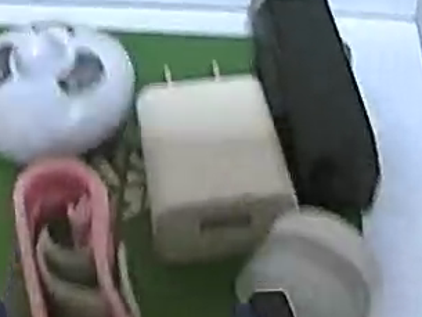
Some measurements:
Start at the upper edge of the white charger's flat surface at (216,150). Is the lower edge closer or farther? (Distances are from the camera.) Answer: Closer
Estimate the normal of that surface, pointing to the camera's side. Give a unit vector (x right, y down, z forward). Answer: (-0.03, -0.66, -0.75)
